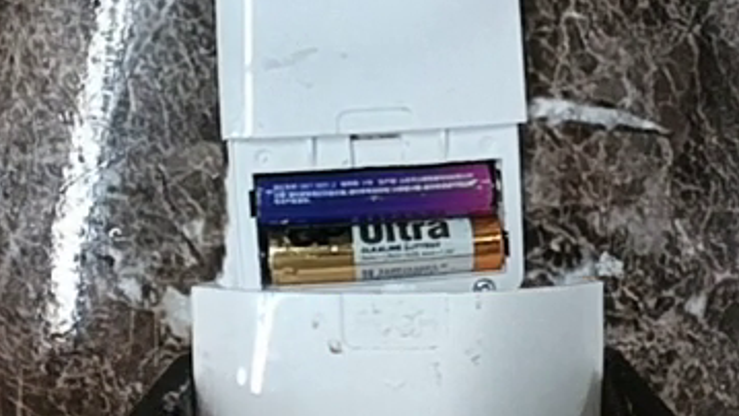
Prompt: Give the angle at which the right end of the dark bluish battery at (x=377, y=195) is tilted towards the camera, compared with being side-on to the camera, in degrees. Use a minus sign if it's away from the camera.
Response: -3

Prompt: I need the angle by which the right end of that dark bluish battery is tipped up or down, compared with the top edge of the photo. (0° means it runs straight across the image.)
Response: 3 deg up

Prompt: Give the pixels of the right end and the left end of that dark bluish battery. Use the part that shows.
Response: (x=498, y=187) and (x=257, y=199)

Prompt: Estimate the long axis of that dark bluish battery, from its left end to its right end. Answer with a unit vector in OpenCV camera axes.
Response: x=1.00, y=-0.05, z=0.04

